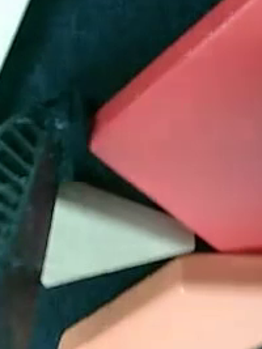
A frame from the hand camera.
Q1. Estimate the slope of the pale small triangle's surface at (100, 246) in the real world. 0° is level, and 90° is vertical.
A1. 4°

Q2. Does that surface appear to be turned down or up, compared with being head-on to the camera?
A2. Down

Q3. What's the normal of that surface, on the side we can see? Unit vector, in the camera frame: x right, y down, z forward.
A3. [-0.07, 0.62, -0.78]

